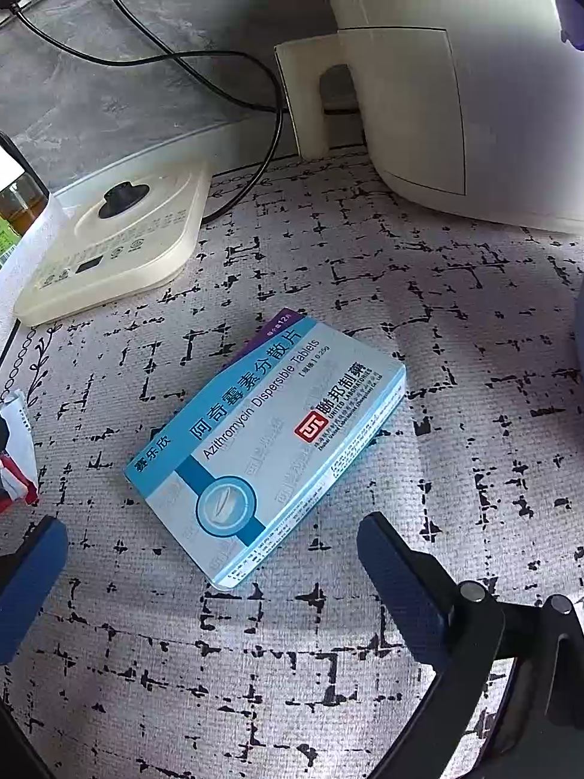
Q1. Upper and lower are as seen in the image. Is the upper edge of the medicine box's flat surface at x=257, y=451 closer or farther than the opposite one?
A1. Farther.

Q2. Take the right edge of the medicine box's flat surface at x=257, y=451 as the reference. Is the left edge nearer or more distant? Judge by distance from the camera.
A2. More distant.

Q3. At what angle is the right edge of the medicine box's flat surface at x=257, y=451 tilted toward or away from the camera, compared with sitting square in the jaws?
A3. 23 deg toward.

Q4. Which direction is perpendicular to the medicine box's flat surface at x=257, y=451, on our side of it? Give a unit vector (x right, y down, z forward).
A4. (-0.22, -0.55, -0.81)

